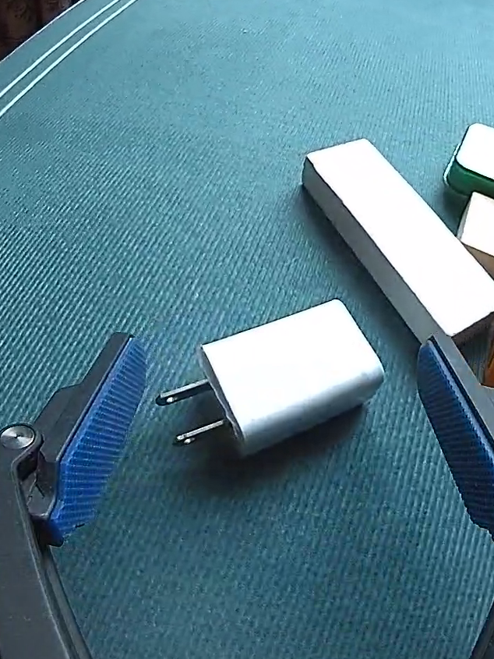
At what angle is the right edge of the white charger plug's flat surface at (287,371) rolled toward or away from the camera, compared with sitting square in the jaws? 5° away from the camera
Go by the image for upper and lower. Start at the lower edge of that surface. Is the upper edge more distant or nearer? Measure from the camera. More distant
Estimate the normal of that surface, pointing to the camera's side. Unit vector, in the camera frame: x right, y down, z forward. [0.05, -0.48, -0.88]
